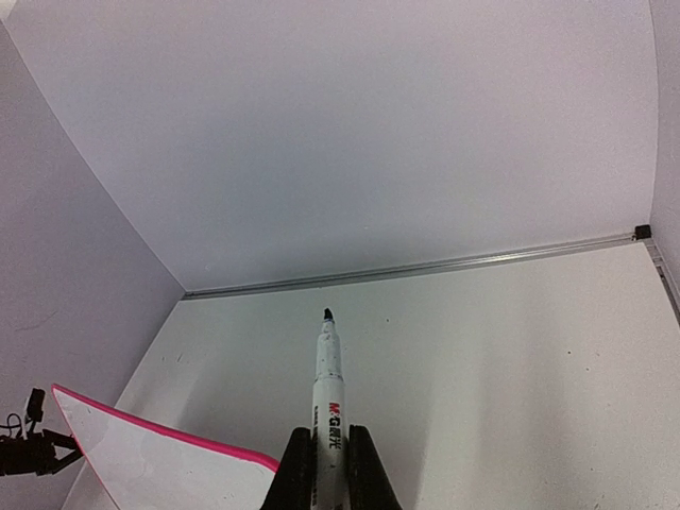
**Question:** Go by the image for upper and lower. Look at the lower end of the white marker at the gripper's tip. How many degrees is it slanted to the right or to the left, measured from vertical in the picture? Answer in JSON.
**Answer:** {"direction": "left", "degrees": 1}

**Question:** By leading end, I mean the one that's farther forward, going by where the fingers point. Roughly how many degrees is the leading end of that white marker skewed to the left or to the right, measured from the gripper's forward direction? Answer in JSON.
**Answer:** {"direction": "none", "degrees": 0}

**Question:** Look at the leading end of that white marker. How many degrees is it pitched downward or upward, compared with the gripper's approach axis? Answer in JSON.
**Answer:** {"direction": "down", "degrees": 1}

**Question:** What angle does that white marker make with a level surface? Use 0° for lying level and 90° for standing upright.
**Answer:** 11 degrees.

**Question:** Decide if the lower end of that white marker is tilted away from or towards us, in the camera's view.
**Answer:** Towards.

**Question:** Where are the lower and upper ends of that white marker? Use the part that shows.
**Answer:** (328, 509) and (330, 309)

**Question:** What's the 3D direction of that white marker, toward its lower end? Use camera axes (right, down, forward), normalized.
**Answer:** [0.02, 0.42, -0.91]

